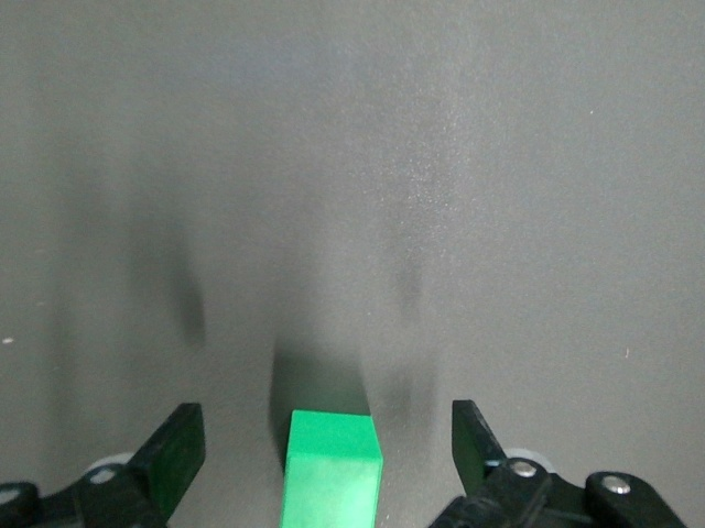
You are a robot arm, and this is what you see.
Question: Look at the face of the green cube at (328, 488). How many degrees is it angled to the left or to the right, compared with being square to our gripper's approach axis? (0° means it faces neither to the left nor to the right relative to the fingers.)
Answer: Right by 6 degrees

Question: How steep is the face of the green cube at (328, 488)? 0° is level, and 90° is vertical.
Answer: 4 degrees

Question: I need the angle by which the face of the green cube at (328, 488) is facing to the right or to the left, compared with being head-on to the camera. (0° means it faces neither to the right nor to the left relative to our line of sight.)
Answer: Right by 3 degrees

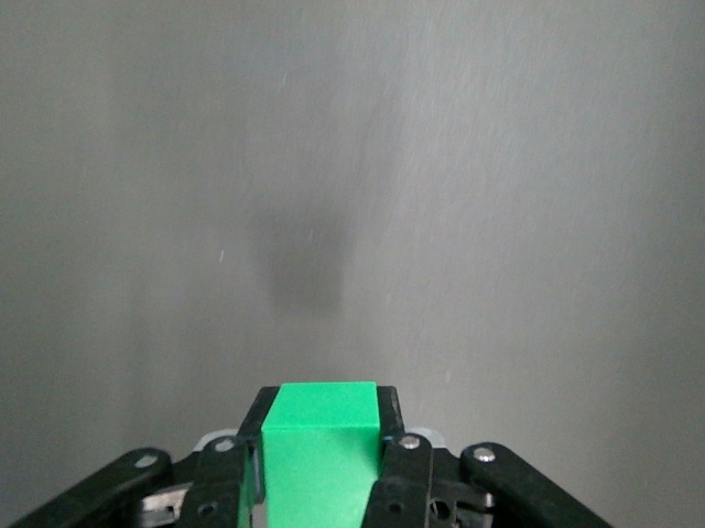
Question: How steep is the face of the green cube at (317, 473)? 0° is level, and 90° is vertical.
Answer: 2 degrees

